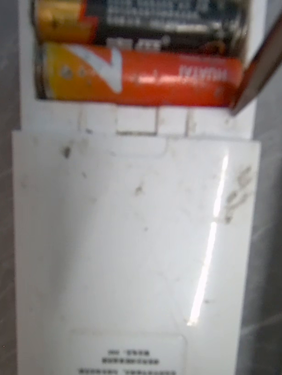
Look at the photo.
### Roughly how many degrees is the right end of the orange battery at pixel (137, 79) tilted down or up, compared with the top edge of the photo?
5° down

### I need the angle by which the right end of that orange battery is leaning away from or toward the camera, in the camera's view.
3° away

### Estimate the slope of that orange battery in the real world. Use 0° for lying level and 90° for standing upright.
18°

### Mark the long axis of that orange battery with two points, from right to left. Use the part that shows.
(239, 87) and (34, 70)

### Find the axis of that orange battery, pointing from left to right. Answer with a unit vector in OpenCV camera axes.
[0.99, 0.07, 0.08]

